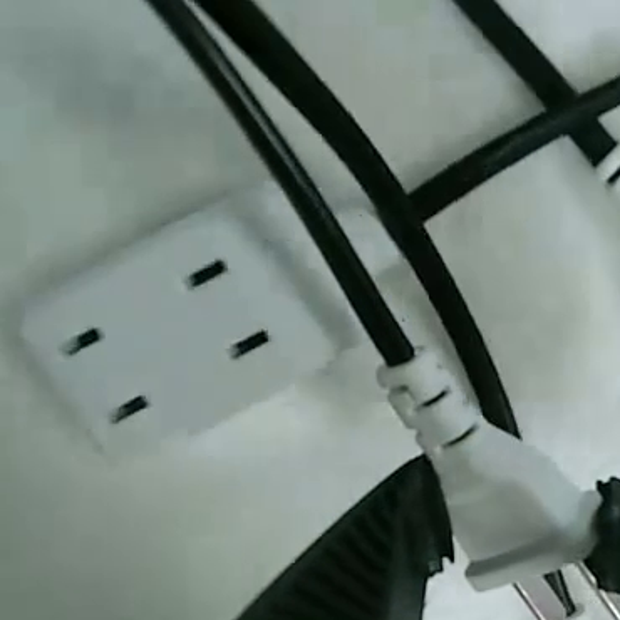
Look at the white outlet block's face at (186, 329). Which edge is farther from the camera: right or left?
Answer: left
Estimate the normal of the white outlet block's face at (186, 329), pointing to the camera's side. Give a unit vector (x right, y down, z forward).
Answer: (-0.21, 0.03, -0.98)
